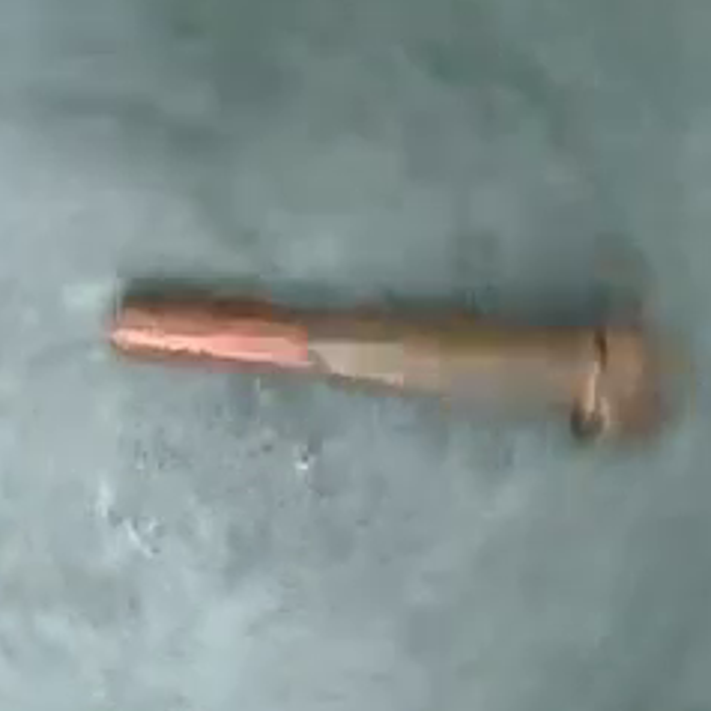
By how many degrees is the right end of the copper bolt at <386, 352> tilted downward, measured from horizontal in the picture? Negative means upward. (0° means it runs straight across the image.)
7
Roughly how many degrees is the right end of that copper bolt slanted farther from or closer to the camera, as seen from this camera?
Farther by 8°.
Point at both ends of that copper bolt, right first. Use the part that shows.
<669, 384> and <112, 320>
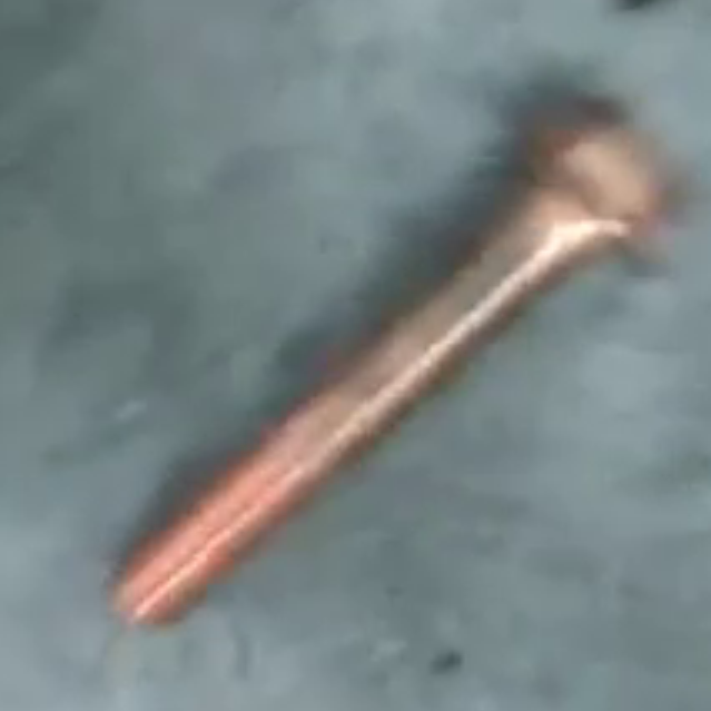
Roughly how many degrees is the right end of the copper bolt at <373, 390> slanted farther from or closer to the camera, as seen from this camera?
Closer by 10°.
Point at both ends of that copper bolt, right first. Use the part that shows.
<647, 140> and <123, 617>
